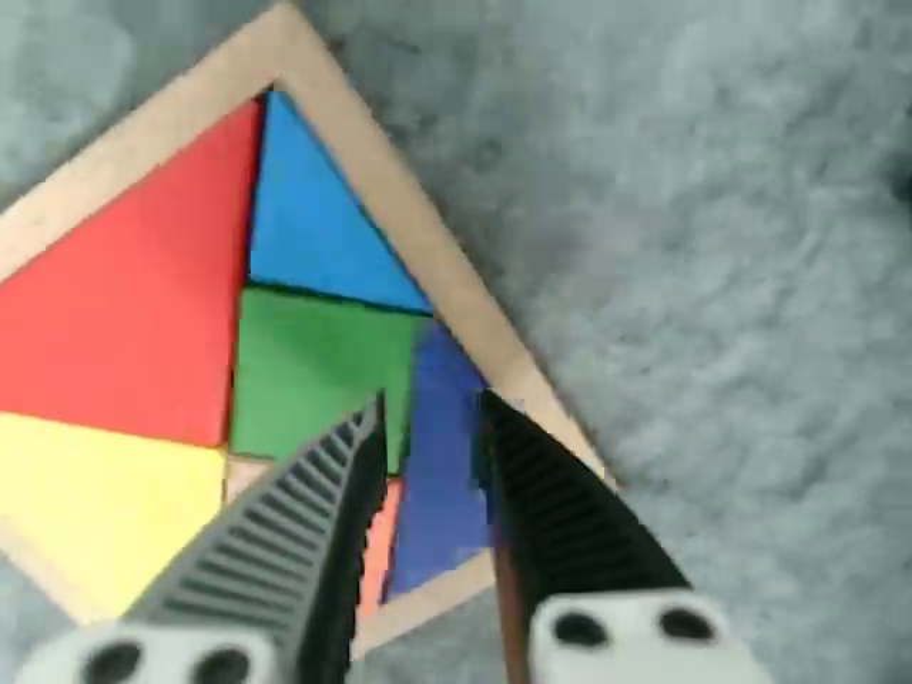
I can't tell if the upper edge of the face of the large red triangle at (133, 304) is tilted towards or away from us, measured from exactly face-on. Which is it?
towards
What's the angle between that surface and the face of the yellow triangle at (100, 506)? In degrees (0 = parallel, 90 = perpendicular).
1°
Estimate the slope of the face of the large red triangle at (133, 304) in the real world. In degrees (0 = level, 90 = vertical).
2°
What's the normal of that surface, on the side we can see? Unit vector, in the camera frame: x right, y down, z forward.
(0.00, 0.37, -0.93)
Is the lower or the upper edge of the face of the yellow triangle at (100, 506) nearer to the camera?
upper
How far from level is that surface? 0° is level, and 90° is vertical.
2°
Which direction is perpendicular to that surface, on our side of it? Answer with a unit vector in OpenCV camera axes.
(-0.01, 0.39, -0.92)
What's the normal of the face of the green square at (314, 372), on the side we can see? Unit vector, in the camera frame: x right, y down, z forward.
(0.00, 0.37, -0.93)
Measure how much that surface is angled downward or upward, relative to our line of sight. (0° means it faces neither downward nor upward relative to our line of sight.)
25° down
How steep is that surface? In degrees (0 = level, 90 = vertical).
1°
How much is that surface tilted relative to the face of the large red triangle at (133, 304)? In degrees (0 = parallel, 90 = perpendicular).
0°
